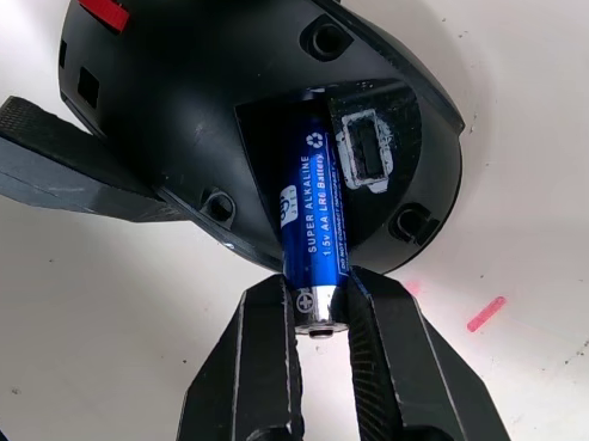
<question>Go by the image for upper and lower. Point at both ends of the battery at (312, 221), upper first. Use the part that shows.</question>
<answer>(307, 102) and (317, 336)</answer>
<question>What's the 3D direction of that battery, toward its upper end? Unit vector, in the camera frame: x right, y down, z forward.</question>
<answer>(-0.04, -0.97, 0.25)</answer>
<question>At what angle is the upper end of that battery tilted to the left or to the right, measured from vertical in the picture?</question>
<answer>left by 3 degrees</answer>
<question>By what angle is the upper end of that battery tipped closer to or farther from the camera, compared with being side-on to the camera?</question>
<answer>farther by 15 degrees</answer>
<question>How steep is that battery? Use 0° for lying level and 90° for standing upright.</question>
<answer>18 degrees</answer>
